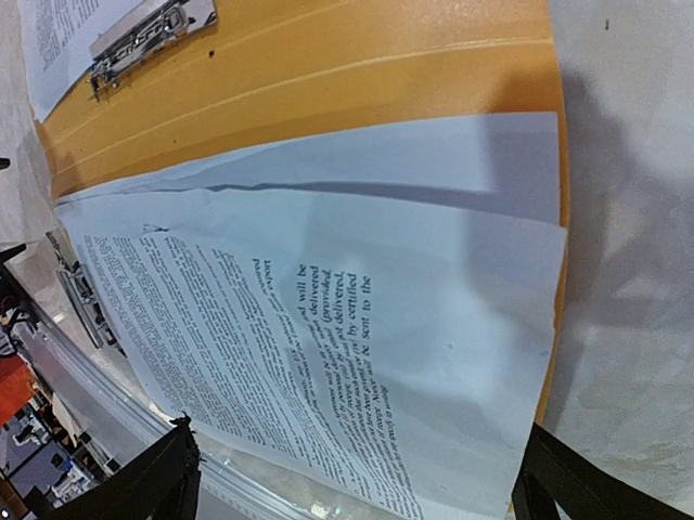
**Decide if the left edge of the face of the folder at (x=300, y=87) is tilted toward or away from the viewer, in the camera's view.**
away

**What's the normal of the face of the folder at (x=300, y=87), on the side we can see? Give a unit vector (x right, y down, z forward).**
(-0.41, 0.43, -0.81)

